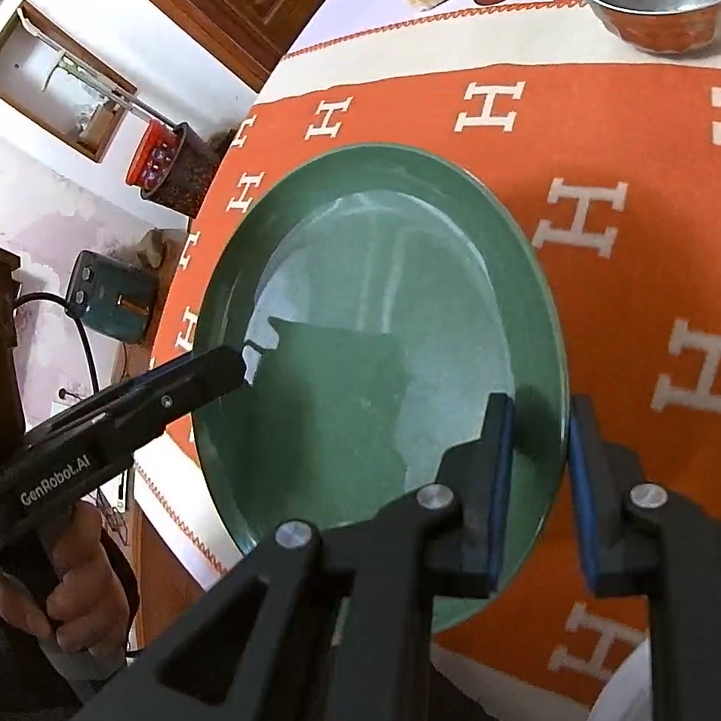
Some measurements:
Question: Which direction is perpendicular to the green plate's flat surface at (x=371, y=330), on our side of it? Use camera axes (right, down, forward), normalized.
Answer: (-0.65, 0.03, -0.76)

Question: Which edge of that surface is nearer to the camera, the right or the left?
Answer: The right edge.

